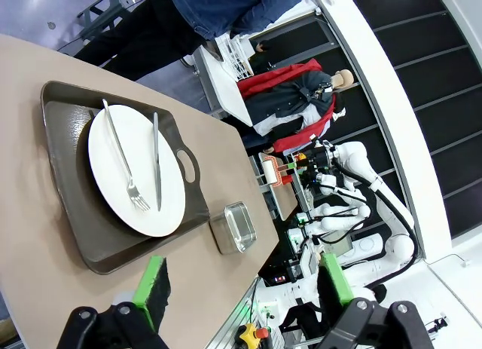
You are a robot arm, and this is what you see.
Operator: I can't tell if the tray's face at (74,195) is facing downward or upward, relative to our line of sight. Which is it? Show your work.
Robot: Normal (right, down, forward): x=0.86, y=-0.34, z=-0.37
Result: upward
